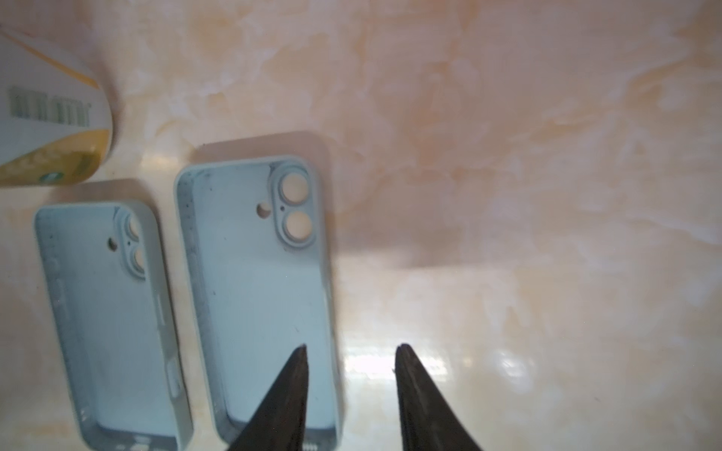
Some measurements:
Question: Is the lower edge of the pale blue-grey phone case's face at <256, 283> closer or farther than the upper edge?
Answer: Farther.

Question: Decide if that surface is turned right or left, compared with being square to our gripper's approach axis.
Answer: Left.

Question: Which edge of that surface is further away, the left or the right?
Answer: The left edge.

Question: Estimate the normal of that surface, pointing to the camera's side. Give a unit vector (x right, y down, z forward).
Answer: [-0.10, 0.19, -0.98]

